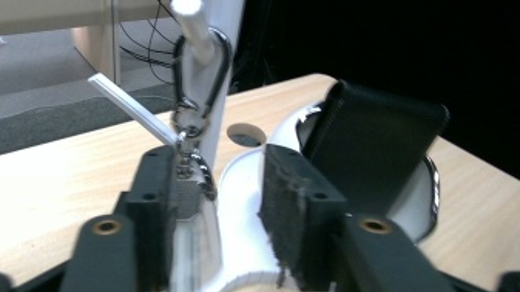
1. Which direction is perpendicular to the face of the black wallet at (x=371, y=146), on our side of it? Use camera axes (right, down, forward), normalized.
[0.34, 0.42, -0.84]
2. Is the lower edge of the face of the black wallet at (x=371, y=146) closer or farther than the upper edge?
farther
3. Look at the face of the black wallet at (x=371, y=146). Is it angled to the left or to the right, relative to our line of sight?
right
